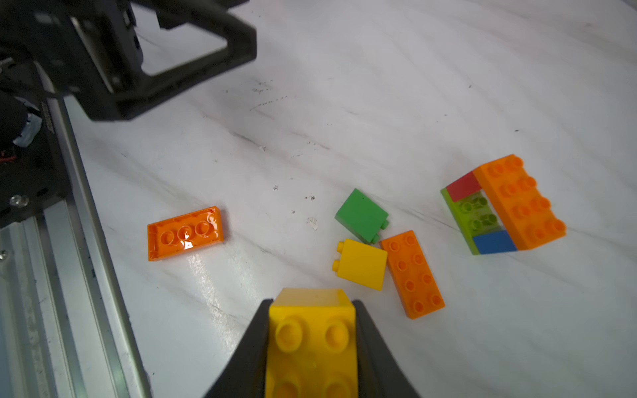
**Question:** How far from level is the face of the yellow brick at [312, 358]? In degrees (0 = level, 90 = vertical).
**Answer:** 5°.

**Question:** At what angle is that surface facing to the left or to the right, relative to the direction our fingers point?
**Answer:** 2° to the right.

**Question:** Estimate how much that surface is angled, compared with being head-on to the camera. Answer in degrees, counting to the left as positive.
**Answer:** -1

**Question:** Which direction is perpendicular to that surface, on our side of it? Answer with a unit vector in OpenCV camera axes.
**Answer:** [0.05, -0.22, -0.97]

